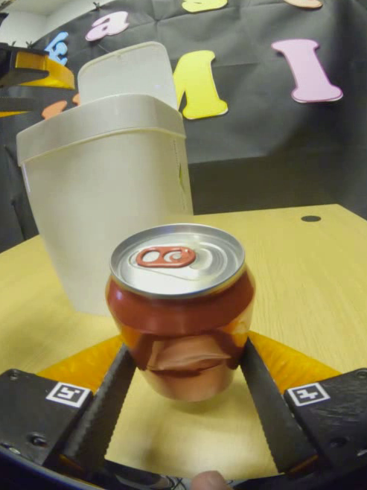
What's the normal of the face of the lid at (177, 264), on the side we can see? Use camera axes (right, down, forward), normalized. (-0.08, -0.79, -0.61)
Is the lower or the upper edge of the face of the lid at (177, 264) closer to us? The lower edge.
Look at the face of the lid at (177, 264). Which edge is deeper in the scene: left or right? The left edge.
